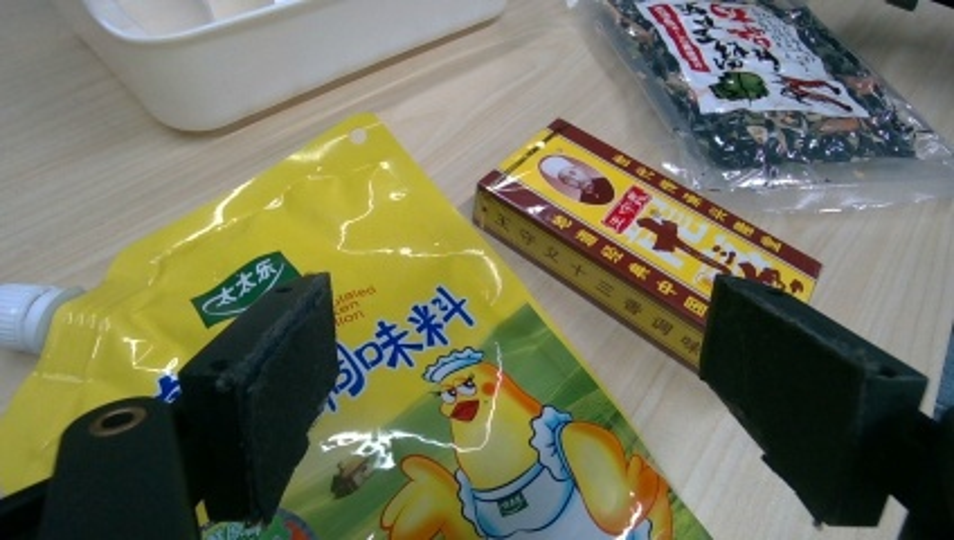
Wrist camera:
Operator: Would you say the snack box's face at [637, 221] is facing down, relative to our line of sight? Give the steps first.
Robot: Normal (right, down, forward): (0.09, -0.59, -0.80)
Result: No.
